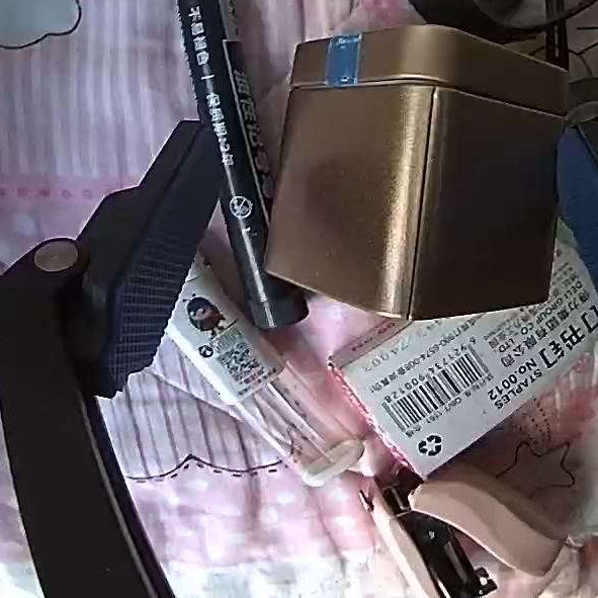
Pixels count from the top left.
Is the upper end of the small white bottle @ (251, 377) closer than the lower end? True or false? true
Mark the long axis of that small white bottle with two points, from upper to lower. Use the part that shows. (167, 274) and (344, 472)
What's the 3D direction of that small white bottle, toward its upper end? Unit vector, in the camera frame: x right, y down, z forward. x=-0.53, y=-0.73, z=-0.42
